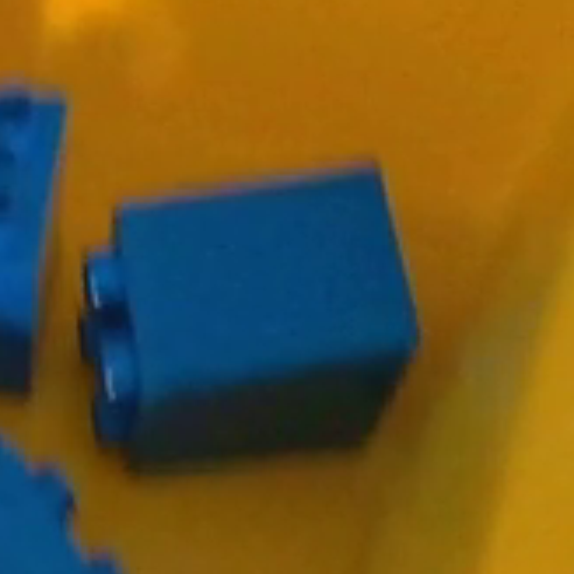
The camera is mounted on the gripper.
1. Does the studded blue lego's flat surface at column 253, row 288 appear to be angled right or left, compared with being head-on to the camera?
Right
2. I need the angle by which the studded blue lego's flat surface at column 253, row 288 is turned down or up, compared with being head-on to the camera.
Up by 31 degrees
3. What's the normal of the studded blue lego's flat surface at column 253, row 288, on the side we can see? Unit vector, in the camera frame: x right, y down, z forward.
[0.15, -0.51, -0.85]
